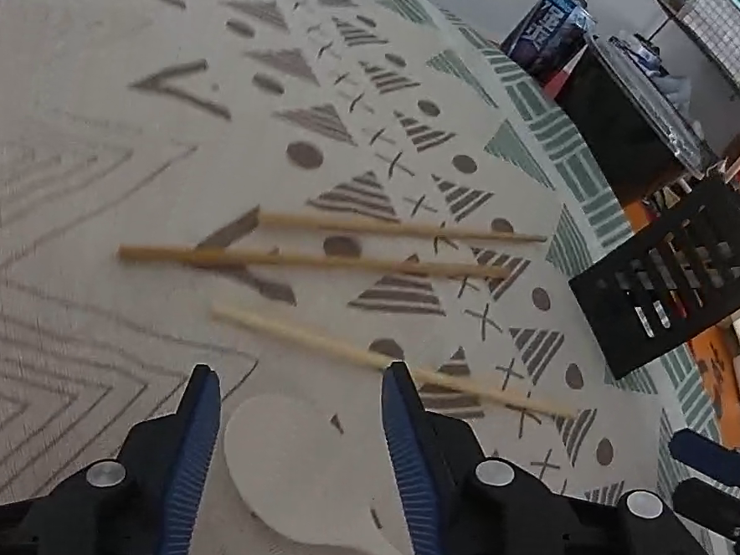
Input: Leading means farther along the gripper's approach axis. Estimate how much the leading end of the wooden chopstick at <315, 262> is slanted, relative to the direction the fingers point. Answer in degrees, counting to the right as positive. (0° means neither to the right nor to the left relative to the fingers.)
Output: 61
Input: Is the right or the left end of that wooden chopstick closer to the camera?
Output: left
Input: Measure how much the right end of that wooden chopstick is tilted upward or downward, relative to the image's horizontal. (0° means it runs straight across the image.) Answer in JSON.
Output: {"direction": "down", "degrees": 3}
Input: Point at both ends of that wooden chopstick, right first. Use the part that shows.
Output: <512, 272> and <118, 250>
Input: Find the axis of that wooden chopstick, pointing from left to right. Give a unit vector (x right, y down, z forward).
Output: [0.77, 0.03, 0.64]
